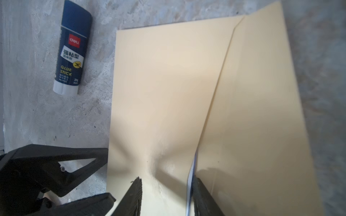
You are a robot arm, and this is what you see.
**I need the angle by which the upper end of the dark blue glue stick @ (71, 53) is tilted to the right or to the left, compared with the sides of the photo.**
Right by 10°

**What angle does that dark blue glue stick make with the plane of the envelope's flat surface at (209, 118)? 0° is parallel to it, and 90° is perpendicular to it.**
0°

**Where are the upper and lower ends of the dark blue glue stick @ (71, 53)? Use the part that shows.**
(79, 5) and (64, 95)

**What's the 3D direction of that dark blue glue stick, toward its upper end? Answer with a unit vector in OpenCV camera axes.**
[0.40, -0.90, -0.18]

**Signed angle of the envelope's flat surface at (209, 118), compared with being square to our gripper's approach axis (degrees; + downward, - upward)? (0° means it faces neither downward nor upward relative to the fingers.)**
-23

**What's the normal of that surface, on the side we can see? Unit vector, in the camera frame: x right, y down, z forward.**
[-0.41, 0.00, -0.91]

